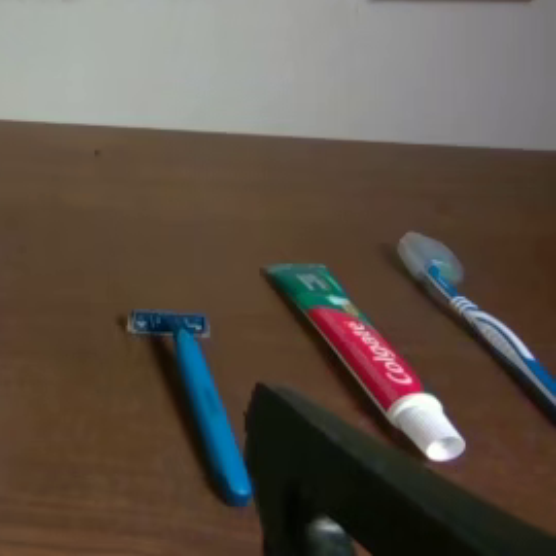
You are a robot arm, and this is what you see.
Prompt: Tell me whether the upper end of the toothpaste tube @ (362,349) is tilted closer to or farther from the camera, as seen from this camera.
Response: farther

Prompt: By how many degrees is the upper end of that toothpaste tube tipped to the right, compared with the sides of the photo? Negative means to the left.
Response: -39

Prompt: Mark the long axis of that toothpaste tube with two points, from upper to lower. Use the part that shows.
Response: (287,256) and (451,458)

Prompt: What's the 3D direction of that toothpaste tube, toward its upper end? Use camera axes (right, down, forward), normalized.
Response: (-0.35, -0.54, 0.76)

